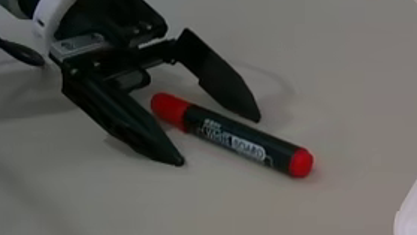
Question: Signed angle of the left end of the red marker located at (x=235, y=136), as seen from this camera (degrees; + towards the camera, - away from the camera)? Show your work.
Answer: Ends: left (x=151, y=101); right (x=311, y=169)
Axis, right to left (right, down, forward): [-0.72, -0.28, 0.63]
Result: -37

